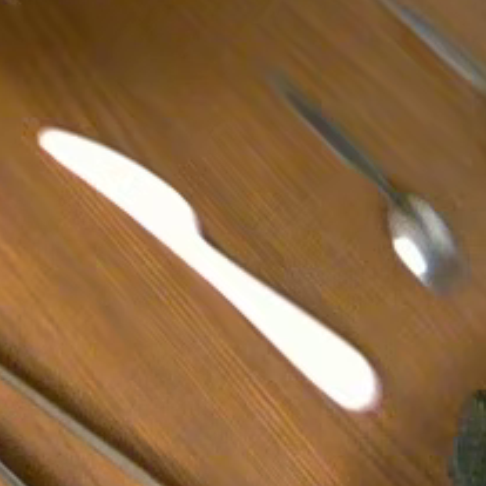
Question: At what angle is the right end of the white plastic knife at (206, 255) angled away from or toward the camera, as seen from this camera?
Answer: 8 deg toward

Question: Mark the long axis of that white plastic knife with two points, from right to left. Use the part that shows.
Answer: (374, 405) and (51, 117)

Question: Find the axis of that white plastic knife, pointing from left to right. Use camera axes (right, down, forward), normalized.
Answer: [0.75, 0.66, -0.10]

